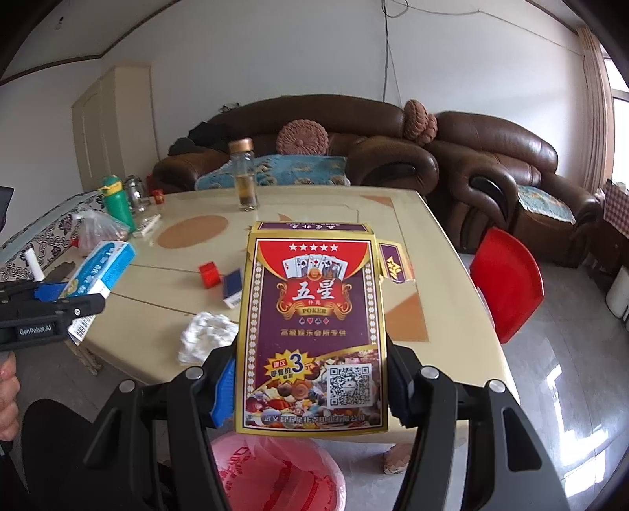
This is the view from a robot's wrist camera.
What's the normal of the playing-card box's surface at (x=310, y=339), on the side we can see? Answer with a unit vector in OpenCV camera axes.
(0.02, -0.47, -0.88)
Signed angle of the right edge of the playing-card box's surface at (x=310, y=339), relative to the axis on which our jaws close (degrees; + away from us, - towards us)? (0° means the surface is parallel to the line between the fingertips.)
0
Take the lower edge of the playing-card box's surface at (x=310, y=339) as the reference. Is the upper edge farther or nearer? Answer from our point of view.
Farther
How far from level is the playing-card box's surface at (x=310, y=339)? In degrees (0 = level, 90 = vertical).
30 deg
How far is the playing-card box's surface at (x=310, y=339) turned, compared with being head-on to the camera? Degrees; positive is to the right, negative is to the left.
0
